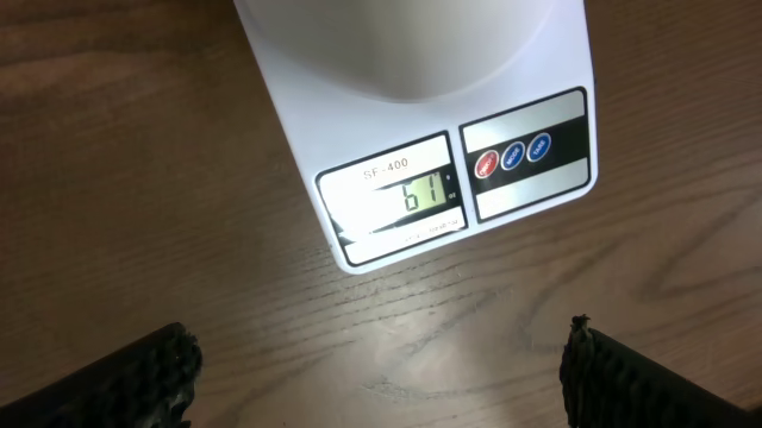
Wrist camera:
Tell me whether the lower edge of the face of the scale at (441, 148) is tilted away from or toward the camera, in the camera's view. Away from the camera
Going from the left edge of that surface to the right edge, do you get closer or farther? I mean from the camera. Farther
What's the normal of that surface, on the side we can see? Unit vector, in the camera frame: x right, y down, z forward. (0.17, 0.37, -0.91)
